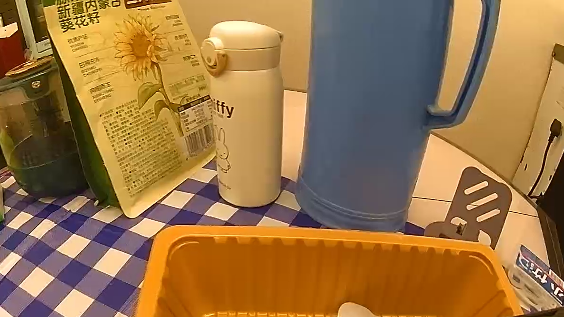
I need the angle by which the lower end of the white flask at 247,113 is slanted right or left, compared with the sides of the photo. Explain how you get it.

Ends: lower 252,207; upper 240,20
Result: right by 4°

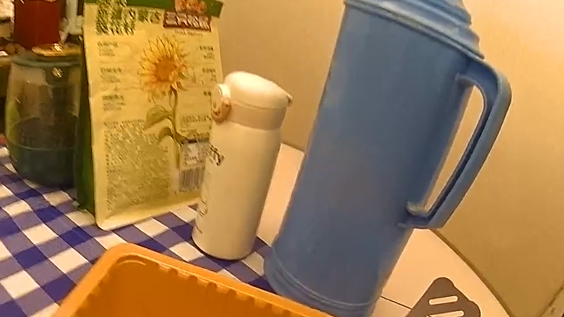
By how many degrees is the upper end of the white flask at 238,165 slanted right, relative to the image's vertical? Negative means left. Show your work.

Ends: upper 256,74; lower 218,257
Result: 12

